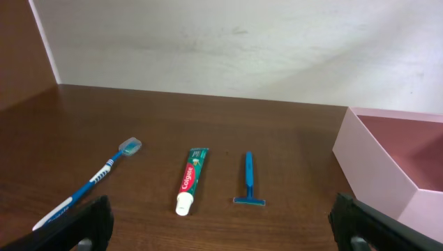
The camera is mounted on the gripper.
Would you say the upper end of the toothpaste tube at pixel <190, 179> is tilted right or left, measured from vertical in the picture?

right

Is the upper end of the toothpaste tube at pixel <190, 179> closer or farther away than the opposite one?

farther away

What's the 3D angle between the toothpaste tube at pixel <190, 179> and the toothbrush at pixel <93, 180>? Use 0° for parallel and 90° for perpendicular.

11°

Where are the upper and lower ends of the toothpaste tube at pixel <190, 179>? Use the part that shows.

<200, 146> and <180, 215>

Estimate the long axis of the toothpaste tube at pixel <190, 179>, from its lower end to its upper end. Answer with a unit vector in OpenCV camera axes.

x=0.07, y=-0.46, z=0.89

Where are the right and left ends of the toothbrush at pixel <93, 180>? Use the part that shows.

<137, 139> and <36, 233>

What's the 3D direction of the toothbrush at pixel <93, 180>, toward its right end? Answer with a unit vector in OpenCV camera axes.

x=0.25, y=-0.47, z=0.84

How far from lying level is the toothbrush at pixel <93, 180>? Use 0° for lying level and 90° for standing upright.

0°

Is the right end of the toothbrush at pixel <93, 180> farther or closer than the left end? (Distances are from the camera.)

farther

